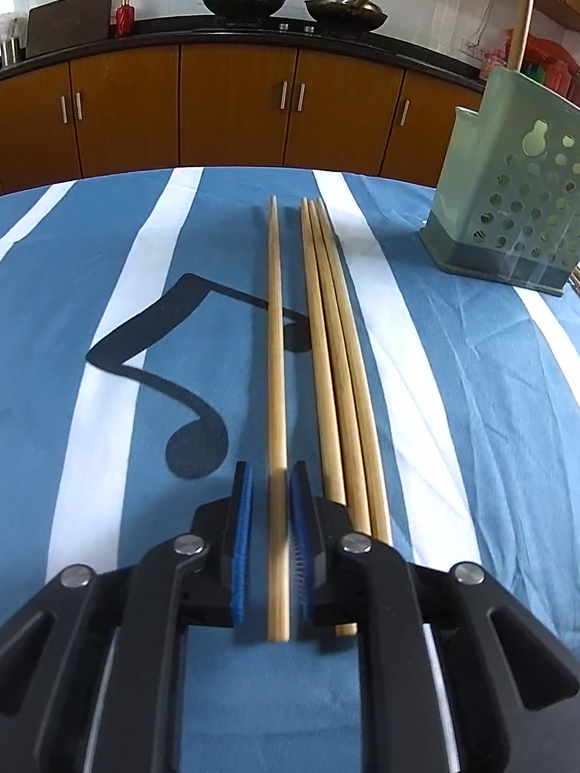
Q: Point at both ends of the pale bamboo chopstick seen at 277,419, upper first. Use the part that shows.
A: 273,196 and 280,641
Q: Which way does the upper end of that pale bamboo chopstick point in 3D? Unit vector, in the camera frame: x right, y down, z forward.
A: x=-0.03, y=-0.82, z=0.57
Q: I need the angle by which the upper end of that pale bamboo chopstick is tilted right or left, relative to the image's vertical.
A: 1 deg left
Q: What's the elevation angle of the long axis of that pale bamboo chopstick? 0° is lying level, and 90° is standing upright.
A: 1 deg
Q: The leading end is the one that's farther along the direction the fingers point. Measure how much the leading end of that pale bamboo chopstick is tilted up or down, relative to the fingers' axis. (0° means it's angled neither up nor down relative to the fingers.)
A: 39 deg up
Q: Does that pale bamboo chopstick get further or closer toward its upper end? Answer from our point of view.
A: further
